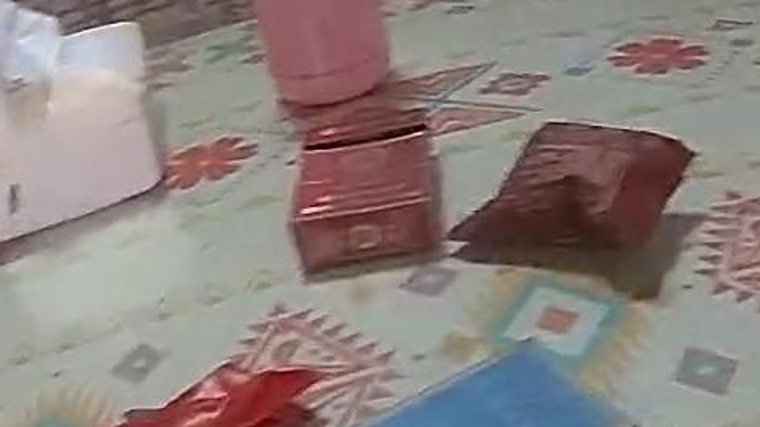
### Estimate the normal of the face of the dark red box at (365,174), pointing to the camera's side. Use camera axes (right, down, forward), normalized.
[-0.18, -0.84, -0.51]

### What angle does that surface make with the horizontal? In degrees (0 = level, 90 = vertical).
2 deg.

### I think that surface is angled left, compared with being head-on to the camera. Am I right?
Yes.

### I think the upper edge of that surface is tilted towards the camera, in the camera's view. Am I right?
No.

